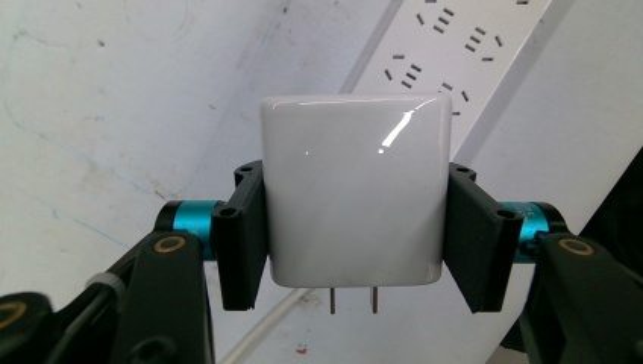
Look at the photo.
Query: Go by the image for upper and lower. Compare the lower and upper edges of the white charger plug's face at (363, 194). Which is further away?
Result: lower
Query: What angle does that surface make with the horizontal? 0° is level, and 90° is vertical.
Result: 5 degrees
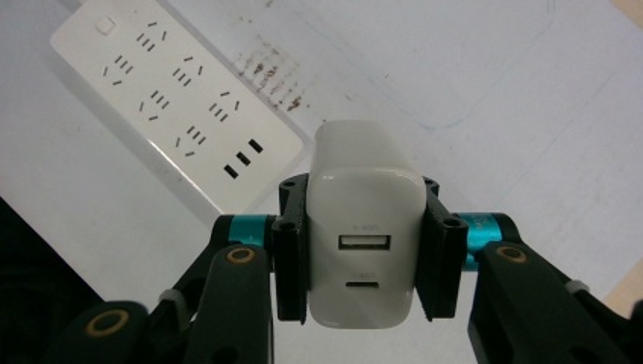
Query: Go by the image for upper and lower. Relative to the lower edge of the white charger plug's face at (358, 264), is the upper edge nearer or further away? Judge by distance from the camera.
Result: nearer
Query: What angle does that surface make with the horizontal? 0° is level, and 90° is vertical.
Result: 22 degrees
